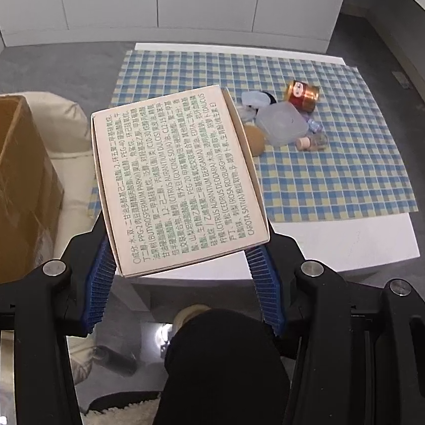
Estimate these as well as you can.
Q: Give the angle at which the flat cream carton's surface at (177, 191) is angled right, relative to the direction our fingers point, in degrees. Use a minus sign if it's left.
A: -2
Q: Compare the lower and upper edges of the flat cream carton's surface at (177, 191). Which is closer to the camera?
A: lower
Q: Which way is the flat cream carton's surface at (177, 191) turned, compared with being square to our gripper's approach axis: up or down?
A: up
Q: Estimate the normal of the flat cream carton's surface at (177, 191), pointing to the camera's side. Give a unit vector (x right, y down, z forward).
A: (0.08, -0.11, -0.99)
